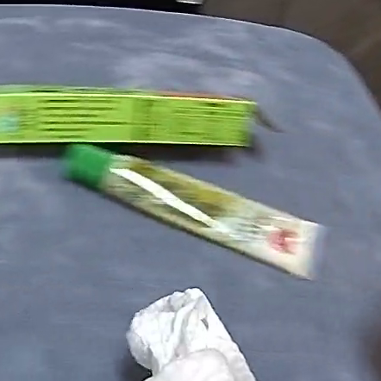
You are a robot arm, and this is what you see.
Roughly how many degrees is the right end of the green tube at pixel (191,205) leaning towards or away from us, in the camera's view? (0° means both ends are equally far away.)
Away from us by 3°
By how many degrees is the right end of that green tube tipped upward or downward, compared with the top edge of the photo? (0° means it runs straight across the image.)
Downward by 22°
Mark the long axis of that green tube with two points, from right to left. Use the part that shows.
(317,258) and (65,154)
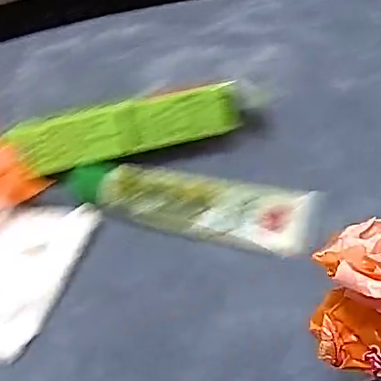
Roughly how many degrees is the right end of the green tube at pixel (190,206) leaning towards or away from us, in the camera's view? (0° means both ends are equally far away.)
Towards us by 19°
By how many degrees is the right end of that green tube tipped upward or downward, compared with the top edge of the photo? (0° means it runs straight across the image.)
Downward by 12°
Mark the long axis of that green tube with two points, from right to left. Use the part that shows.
(317,232) and (65,178)
